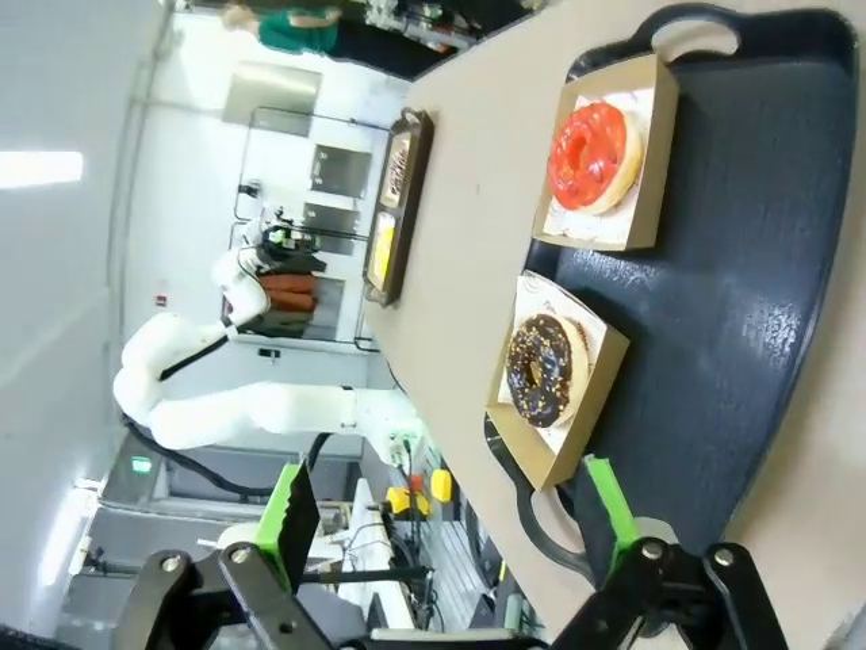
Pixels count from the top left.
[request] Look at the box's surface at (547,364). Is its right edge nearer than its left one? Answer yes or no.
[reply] Yes.
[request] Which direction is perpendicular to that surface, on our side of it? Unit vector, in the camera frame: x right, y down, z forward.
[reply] (-0.90, -0.12, -0.41)
